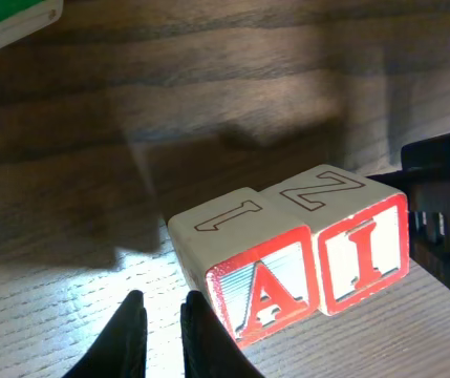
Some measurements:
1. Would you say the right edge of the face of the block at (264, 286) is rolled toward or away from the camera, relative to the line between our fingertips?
away from the camera
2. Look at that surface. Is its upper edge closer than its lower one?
yes
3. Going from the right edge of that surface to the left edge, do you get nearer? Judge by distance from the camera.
yes
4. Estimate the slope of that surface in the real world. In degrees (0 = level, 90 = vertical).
3 degrees
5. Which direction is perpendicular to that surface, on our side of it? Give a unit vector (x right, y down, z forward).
[0.42, 0.27, -0.86]
